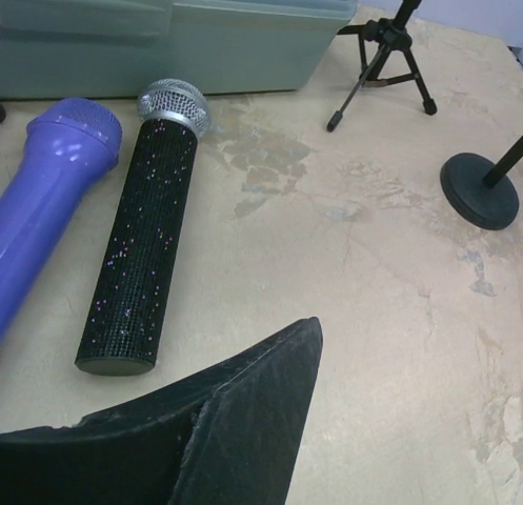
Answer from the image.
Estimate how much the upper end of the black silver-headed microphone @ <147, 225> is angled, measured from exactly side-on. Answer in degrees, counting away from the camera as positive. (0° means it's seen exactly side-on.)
32

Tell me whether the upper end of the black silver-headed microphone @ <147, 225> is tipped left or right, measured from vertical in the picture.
right

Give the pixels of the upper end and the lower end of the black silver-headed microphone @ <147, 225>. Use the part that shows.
<179, 81> and <114, 375>

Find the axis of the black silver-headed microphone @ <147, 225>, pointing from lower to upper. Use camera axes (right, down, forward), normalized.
[0.07, -0.88, 0.48]

